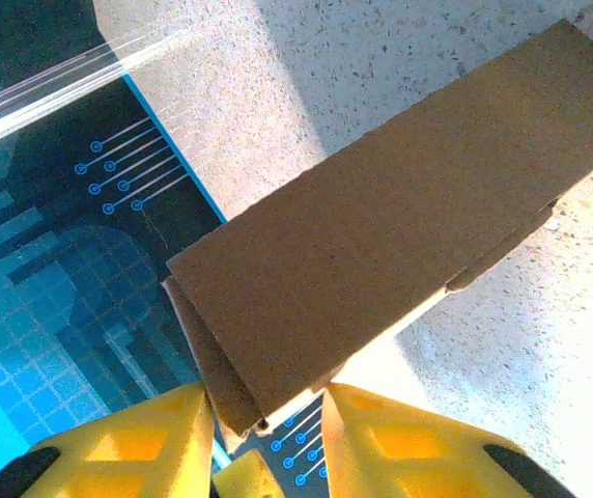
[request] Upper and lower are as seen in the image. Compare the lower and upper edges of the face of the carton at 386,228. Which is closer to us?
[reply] lower
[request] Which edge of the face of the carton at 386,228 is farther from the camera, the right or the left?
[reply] right
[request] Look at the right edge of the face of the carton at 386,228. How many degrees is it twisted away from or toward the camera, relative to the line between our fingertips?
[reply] away by 1°
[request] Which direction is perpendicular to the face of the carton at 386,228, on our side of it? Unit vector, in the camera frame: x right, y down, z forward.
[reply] [0.07, -0.41, -0.91]
